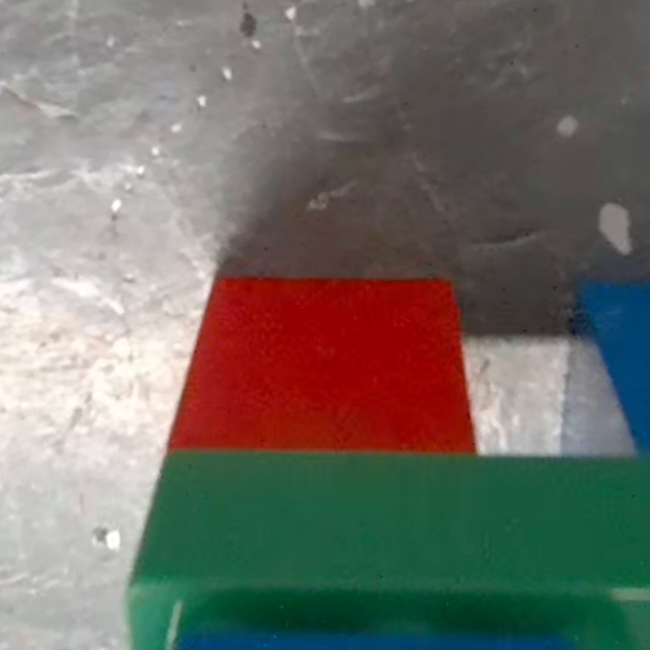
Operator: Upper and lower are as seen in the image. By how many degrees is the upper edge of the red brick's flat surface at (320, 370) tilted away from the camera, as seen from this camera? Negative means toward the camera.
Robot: 56
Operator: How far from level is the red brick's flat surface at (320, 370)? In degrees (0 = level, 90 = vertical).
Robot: 86°.
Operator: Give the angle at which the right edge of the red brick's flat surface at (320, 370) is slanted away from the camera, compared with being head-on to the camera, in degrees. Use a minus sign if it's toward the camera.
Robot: 0
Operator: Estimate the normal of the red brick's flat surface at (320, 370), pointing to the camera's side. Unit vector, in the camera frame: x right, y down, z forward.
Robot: (0.00, -0.85, -0.52)
